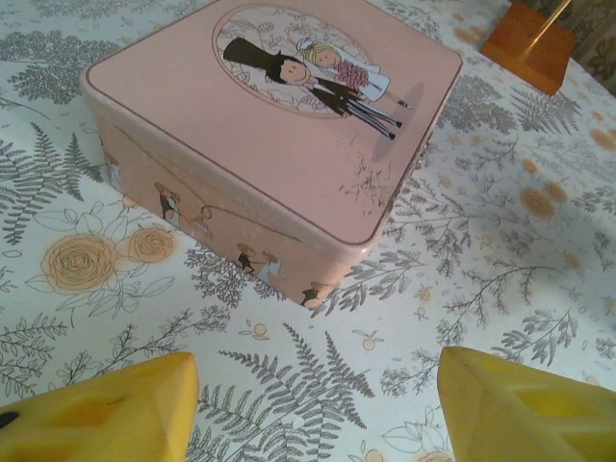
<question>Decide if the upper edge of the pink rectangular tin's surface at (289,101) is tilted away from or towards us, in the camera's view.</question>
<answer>away</answer>
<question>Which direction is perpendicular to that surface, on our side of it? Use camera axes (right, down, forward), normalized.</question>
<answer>[0.27, -0.51, -0.81]</answer>
